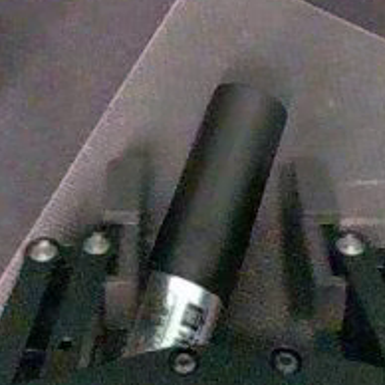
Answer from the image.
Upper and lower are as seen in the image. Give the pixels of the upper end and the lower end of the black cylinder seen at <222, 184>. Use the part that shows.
<256, 90> and <186, 284>

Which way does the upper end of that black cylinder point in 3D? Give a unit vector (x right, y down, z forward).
x=0.35, y=-0.89, z=0.30

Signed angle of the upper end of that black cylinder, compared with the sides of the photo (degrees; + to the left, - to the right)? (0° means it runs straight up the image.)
-20

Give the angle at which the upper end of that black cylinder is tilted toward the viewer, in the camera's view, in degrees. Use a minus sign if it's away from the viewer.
-19

